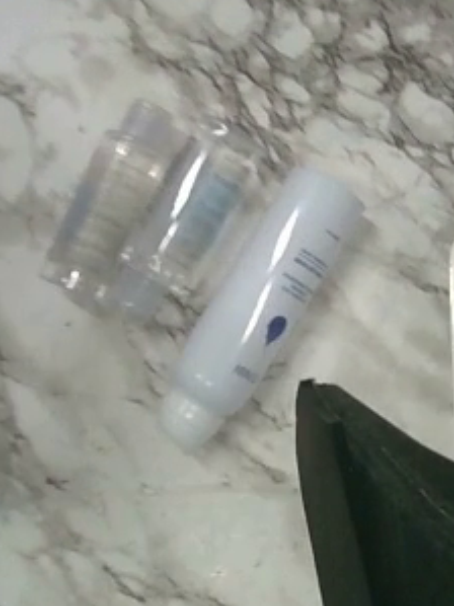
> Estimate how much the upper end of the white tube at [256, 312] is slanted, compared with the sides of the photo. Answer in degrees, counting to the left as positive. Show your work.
Ends: upper [337, 180]; lower [176, 442]
Result: -31
